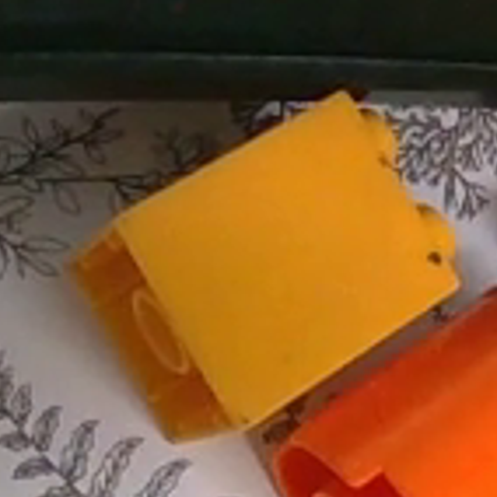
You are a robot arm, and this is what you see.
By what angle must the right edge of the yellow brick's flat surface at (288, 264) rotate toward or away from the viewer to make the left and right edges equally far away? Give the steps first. Normal (right, down, forward): x=0.32, y=-0.19, z=-0.93
Result: turn it 21 degrees toward the viewer
